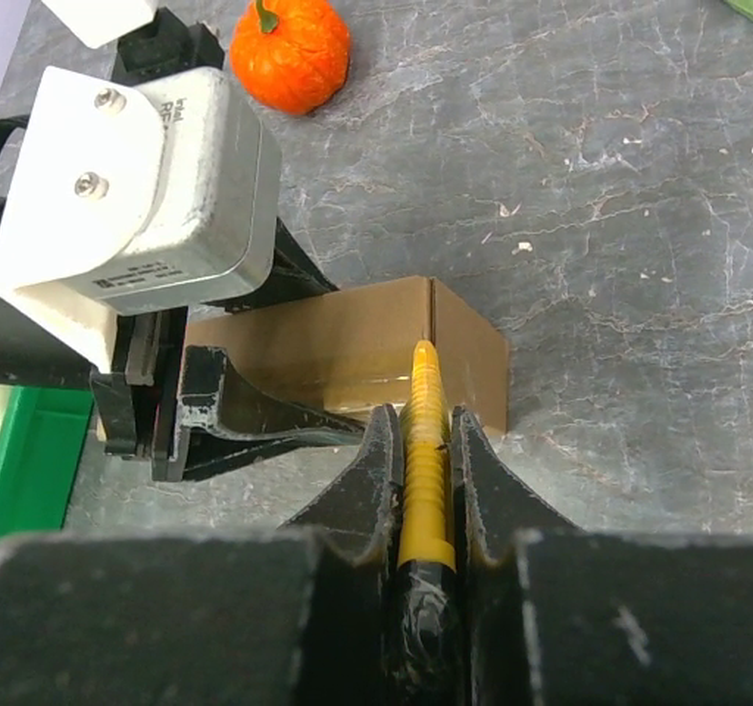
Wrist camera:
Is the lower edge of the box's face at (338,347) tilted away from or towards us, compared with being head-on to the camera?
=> towards
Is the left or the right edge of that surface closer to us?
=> right
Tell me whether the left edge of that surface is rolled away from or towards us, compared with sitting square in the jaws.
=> away
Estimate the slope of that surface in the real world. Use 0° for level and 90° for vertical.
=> 4 degrees
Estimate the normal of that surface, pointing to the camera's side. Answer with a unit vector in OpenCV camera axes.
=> x=-0.46, y=-0.26, z=-0.85
